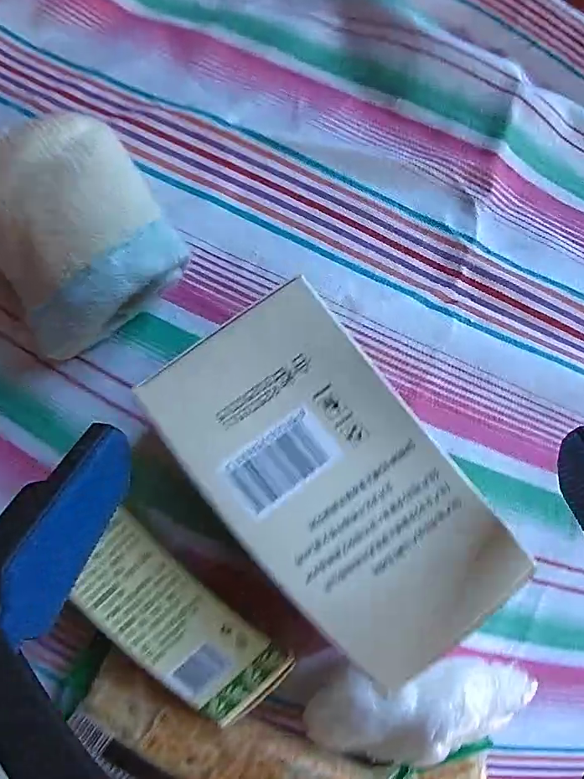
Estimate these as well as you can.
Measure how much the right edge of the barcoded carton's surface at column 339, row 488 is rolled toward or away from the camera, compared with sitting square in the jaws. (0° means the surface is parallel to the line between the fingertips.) away by 9 degrees
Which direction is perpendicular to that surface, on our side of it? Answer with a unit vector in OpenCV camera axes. [0.06, -0.13, -0.99]
